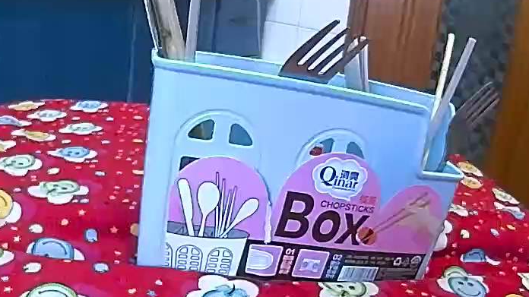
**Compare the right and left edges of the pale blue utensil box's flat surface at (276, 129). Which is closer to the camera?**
the left edge

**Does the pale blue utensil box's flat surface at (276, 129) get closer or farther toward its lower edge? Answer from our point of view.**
farther

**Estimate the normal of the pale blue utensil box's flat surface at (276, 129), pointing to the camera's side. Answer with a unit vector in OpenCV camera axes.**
[0.17, 0.29, -0.94]

